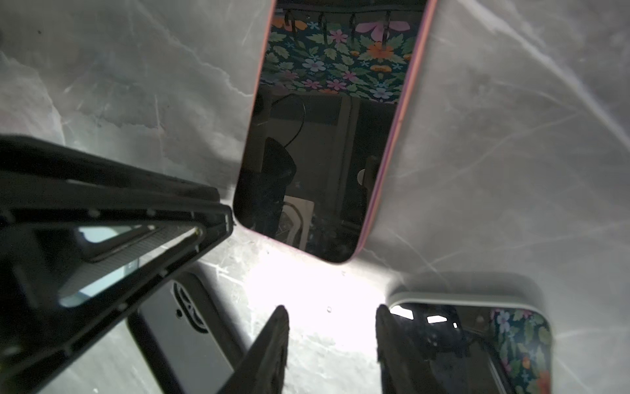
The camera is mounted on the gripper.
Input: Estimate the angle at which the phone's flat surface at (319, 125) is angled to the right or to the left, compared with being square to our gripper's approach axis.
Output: To the left by 16 deg.
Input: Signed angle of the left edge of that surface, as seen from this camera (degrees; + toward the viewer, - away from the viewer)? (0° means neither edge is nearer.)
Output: -17
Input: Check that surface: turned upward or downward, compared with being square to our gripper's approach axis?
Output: Upward.
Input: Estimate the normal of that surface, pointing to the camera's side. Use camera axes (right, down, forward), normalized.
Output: [-0.30, 0.14, -0.94]
